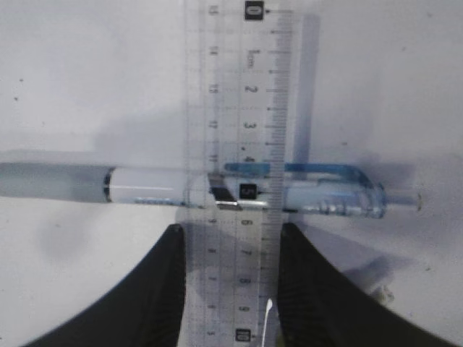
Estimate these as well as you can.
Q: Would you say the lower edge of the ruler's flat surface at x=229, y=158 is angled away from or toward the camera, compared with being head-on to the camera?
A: away
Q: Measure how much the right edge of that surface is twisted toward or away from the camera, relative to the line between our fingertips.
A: toward by 12°
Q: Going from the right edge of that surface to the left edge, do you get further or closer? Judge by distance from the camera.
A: further
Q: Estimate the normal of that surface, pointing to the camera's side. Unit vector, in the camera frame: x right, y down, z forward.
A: (-0.19, 0.26, -0.95)
